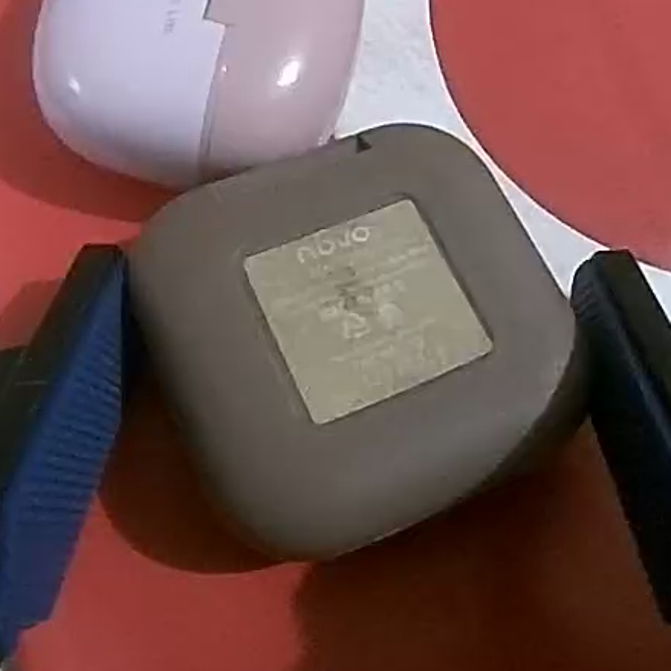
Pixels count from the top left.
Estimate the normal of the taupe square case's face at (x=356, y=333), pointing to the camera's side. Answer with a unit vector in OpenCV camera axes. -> (0.02, -0.36, -0.93)
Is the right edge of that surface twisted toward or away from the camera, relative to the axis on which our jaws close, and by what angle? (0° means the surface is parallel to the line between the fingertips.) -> 1° away from the camera
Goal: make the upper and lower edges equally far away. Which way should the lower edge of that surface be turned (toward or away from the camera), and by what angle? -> Turn it 21° away from the camera
